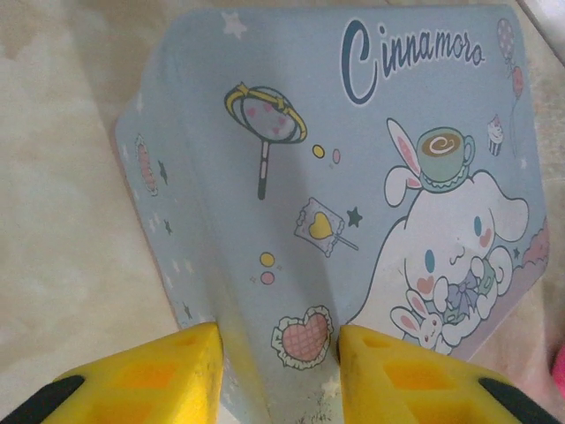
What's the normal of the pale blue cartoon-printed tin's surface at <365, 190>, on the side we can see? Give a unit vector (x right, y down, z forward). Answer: [0.57, 0.00, -0.82]
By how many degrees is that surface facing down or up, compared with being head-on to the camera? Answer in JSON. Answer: {"direction": "up", "degrees": 4}
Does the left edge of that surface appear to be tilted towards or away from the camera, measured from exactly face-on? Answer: Towards.
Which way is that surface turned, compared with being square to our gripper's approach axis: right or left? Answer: Right.
